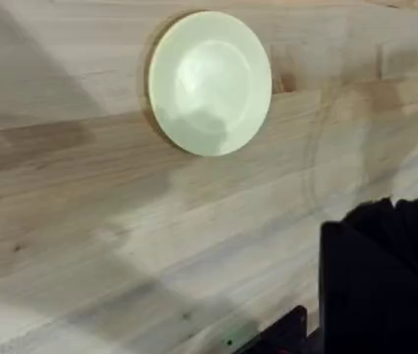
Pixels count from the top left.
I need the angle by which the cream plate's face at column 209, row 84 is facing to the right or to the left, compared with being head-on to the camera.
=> right by 30°
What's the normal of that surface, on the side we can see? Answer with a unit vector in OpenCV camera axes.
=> [0.49, 0.27, -0.83]
